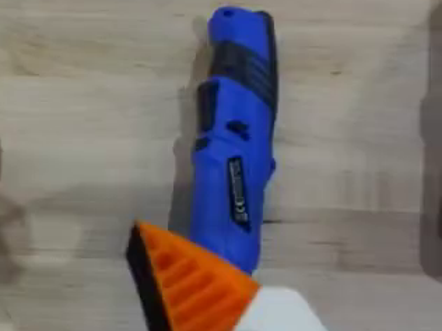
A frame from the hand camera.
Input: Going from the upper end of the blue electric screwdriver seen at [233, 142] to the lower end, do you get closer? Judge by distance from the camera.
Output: yes
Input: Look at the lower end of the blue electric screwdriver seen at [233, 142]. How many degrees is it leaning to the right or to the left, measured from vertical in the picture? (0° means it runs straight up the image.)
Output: left by 6°
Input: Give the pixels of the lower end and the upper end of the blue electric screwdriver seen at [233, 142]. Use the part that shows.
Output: [220, 269] and [246, 5]
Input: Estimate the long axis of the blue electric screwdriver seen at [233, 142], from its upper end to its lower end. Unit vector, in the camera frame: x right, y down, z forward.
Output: [-0.07, 0.97, -0.24]
